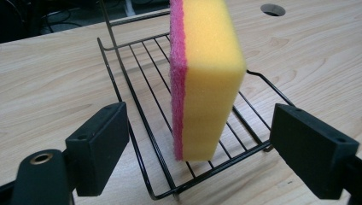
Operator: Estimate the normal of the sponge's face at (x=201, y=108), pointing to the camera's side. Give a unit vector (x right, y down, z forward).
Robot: x=-0.03, y=0.80, z=-0.60
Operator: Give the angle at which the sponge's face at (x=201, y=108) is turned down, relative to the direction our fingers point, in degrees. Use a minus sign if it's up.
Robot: 36
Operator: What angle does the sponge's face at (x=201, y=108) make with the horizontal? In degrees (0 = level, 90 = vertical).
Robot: 88°
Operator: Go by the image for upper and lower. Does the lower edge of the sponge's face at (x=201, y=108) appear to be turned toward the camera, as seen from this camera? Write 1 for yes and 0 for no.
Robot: 0
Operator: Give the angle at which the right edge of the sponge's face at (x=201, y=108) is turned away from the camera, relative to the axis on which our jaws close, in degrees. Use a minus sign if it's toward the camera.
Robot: -1
